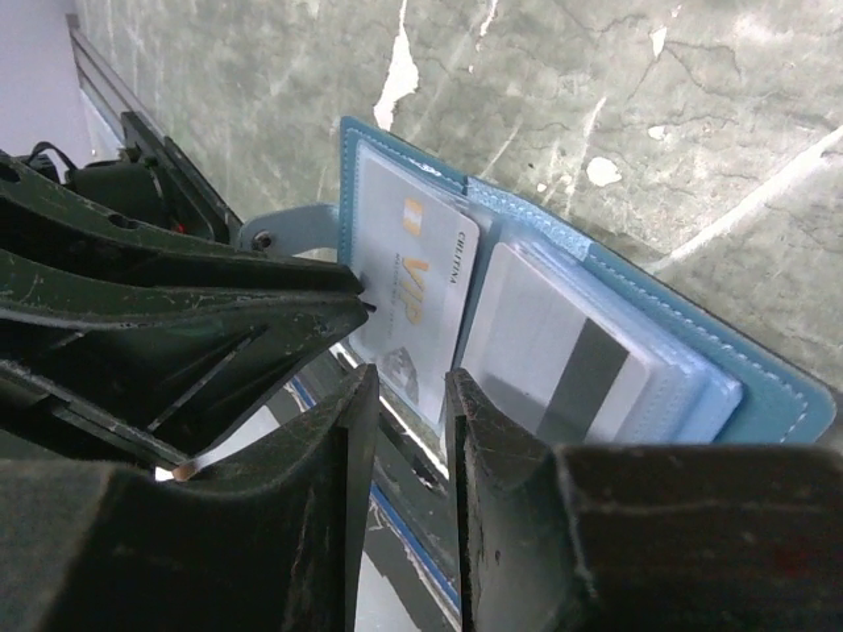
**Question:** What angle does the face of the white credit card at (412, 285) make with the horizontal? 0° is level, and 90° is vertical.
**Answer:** 2 degrees

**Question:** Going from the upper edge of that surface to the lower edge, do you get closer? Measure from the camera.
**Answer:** nope

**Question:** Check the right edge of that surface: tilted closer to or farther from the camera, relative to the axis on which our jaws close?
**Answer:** closer

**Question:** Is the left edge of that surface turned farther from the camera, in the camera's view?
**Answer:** yep

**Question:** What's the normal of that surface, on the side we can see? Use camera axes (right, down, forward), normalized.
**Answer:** x=-0.78, y=0.30, z=-0.56

